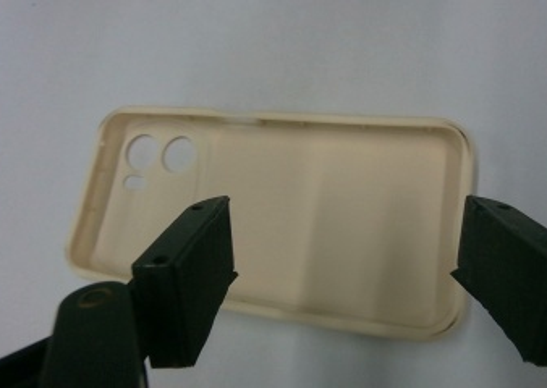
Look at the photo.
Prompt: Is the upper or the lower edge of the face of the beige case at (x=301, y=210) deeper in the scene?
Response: The upper edge

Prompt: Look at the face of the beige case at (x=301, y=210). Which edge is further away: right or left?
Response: The left edge

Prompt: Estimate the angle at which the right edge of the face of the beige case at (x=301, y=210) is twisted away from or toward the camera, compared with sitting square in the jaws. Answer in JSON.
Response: {"direction": "toward", "degrees": 13}

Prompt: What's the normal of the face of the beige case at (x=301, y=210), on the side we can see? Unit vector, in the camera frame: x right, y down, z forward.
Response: [-0.34, -0.23, -0.91]

